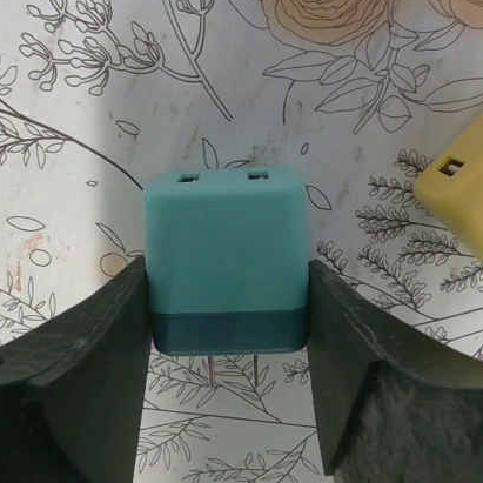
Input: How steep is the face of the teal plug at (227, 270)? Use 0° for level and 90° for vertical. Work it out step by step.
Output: Normal (right, down, forward): (0.00, 0.30, -0.95)
Up: (-0.01, 0.32, -0.95)
Result: 2°
